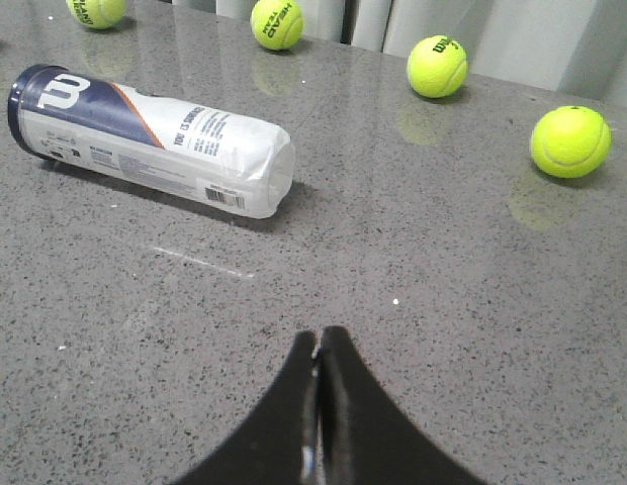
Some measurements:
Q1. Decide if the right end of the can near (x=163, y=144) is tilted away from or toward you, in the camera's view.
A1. Toward.

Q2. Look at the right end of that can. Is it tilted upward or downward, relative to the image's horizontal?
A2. Down.

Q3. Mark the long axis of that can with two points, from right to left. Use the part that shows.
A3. (x=290, y=184) and (x=9, y=95)

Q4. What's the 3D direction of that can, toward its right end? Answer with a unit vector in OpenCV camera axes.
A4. [0.93, 0.31, -0.19]

